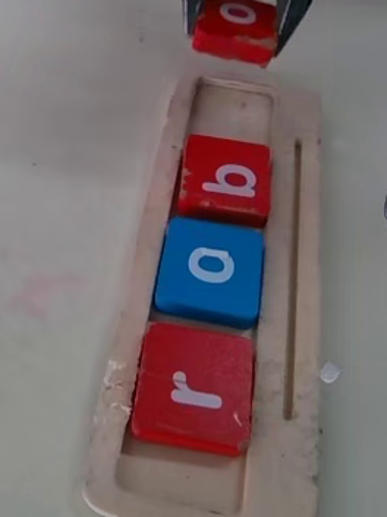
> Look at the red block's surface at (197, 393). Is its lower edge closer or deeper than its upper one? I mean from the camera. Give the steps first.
Normal (right, down, forward): [0.11, -0.48, -0.87]
Result: closer
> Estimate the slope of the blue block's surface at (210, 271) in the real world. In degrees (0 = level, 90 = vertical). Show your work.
Normal (right, down, forward): [0.10, -0.49, -0.87]
Up: [0.13, -0.50, -0.86]
Result: 2°
